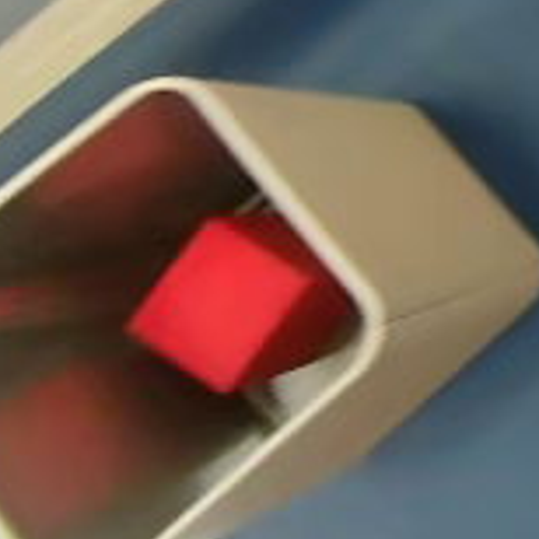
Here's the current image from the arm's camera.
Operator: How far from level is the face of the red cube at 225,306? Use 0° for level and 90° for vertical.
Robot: 9°.
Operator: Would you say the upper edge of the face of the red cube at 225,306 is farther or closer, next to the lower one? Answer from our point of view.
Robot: Closer.
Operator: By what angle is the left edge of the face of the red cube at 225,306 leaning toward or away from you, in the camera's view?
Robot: 40° away.
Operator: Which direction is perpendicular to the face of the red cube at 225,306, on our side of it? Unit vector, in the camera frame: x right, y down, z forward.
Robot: (-0.63, 0.10, -0.77)
